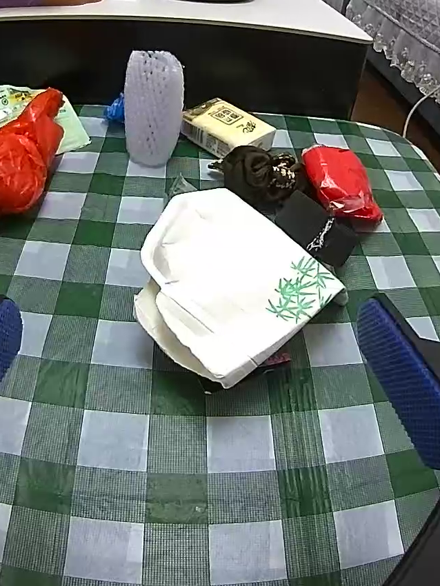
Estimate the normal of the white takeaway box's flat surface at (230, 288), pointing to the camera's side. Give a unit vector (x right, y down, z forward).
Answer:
x=-0.03, y=-0.38, z=-0.93
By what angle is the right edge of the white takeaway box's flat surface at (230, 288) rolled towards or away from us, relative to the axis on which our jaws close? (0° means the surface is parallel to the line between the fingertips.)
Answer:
6° towards us
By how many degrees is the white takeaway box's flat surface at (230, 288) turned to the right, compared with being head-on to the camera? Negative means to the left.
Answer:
-1
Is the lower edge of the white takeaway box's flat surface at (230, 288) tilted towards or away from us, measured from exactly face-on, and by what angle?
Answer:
23° towards us
